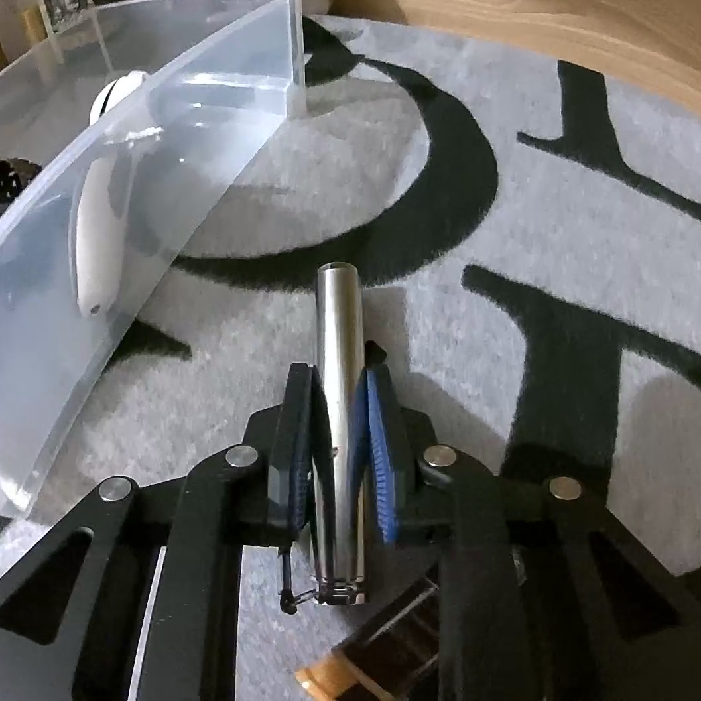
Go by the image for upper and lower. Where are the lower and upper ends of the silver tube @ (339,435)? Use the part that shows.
(340,603) and (338,263)
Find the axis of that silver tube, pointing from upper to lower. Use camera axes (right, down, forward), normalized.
x=0.02, y=0.93, z=-0.36
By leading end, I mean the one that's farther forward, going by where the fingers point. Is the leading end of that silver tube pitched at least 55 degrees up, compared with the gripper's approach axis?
no
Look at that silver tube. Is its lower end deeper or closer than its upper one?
closer
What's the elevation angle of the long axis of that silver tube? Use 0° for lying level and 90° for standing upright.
5 degrees
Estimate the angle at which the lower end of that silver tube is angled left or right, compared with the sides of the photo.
0 degrees
